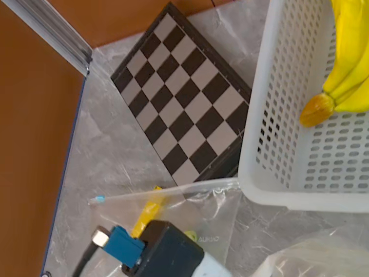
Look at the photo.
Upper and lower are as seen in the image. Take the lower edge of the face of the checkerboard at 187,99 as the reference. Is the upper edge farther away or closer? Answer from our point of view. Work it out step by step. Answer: Normal (right, down, forward): (-0.52, -0.48, -0.71)
Result: Farther away
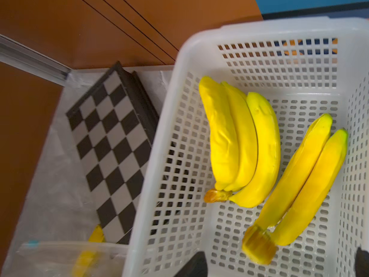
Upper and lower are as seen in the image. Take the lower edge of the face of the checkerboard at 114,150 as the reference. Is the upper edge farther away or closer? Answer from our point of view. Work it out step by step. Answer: Normal (right, down, forward): (-0.64, -0.25, -0.72)
Result: Farther away
